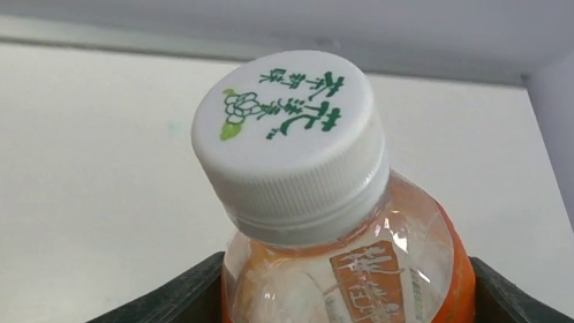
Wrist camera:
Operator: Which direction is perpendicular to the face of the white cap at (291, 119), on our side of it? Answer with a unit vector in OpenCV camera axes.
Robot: [-0.25, -0.61, -0.75]
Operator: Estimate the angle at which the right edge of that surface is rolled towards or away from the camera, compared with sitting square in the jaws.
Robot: Towards the camera by 6°
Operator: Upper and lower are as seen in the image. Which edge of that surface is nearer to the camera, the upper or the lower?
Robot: The lower edge
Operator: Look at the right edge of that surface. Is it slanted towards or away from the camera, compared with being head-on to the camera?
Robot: Towards the camera
